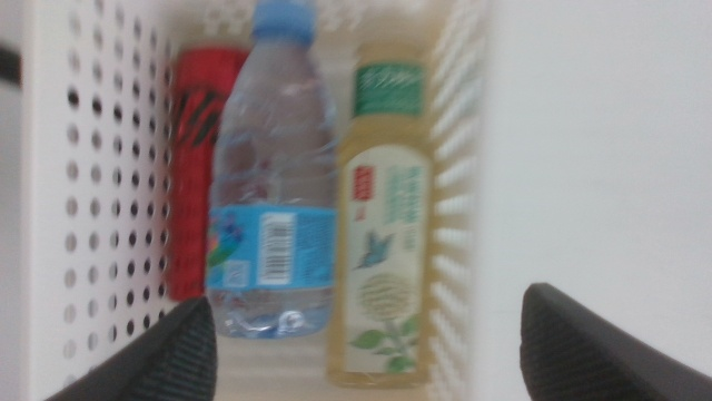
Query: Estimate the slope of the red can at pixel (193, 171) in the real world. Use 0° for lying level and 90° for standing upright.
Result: 7 degrees
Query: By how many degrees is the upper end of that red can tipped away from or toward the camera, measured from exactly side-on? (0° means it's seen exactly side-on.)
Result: 3 degrees toward
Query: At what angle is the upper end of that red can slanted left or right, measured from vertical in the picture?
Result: 5 degrees right
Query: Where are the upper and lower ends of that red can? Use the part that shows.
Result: (204, 41) and (180, 300)
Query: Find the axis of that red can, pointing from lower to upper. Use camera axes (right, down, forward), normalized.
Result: (0.11, -0.99, -0.06)
